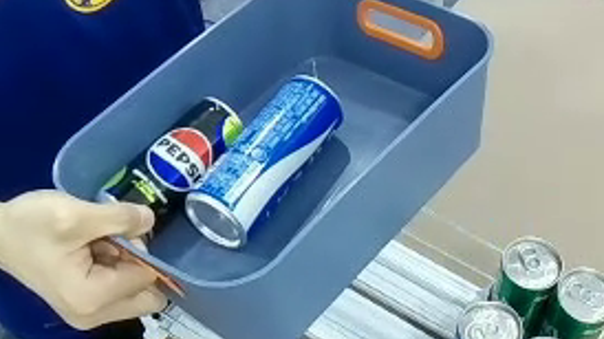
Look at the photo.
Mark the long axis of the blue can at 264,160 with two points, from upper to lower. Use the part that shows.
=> 327,86 and 203,234
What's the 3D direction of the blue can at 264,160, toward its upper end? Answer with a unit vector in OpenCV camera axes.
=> [0.55, -0.69, 0.47]
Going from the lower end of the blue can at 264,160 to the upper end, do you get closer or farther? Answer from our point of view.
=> Farther
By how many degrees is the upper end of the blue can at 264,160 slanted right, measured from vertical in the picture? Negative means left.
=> 40
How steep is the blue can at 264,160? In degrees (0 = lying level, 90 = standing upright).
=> 1 degree
